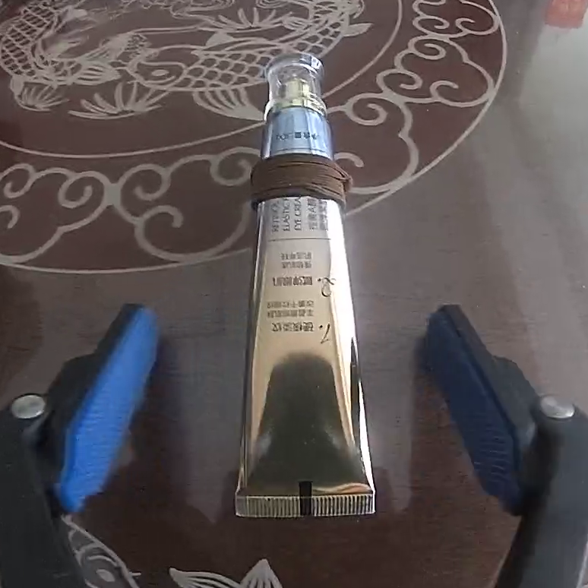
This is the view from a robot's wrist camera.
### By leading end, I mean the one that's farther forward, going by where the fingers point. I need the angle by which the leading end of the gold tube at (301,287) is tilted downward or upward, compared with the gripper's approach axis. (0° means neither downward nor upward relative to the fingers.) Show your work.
Ends: upper (293,53); lower (305,519)
Axis, lower to upper (right, down, forward): (-0.02, -0.89, 0.45)
Fingers: (-0.02, -0.46, 0.89)
Result: up by 36°

